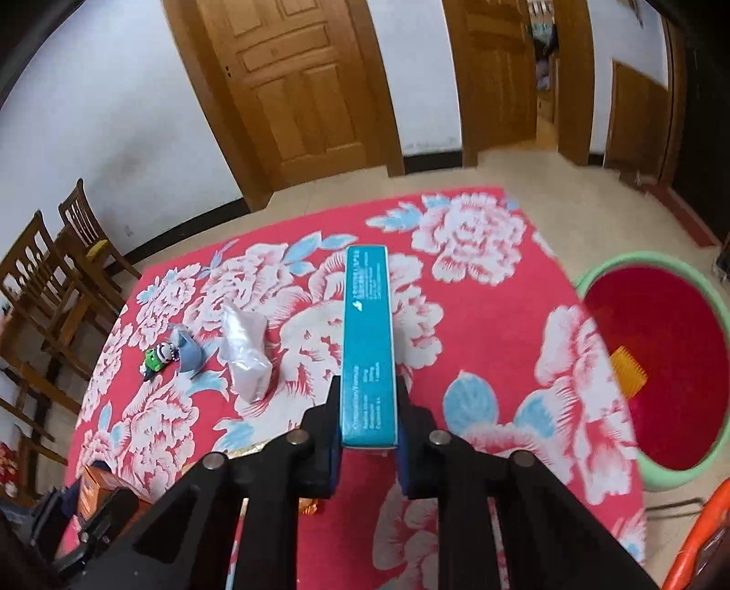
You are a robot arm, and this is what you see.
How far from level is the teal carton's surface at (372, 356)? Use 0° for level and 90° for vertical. 13°
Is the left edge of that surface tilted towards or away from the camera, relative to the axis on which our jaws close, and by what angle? Away from the camera by 2°
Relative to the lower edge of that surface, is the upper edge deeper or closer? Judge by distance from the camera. Deeper
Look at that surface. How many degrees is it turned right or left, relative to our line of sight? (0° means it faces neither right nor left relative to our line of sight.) 0°
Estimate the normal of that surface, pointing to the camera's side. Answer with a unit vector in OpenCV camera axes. x=-0.03, y=-0.57, z=-0.82
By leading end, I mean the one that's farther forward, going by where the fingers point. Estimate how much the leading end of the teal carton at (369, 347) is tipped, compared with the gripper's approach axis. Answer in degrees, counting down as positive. -45
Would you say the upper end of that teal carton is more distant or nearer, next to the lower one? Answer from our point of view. More distant
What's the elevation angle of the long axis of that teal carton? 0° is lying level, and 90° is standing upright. 8°
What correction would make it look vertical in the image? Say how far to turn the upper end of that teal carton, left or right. Turn it right by 1°
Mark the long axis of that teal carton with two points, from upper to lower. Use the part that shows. (367, 245) and (371, 448)
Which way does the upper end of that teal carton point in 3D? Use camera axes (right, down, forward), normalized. x=-0.01, y=-0.82, z=0.57
